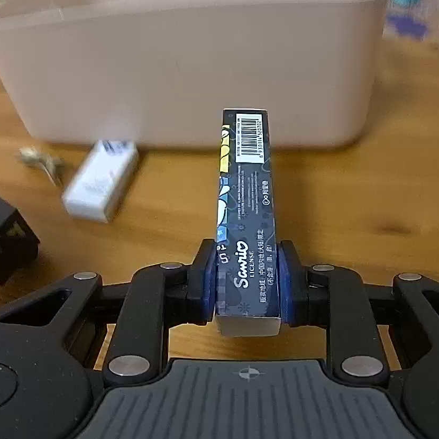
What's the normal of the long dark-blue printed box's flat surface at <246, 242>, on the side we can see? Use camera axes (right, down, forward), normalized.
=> [-0.04, -0.60, -0.80]
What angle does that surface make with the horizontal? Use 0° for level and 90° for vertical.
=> 5 deg
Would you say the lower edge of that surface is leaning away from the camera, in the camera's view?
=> No
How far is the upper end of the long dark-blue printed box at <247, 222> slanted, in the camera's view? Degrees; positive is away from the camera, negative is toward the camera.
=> 40
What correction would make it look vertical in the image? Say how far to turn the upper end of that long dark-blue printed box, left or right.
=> Turn it right by 2 deg
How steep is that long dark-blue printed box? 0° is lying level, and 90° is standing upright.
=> 3 deg
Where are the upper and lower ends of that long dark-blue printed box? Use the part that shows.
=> <243, 108> and <250, 336>
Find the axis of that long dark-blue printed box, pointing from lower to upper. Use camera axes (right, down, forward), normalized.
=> [0.02, -0.80, 0.60]
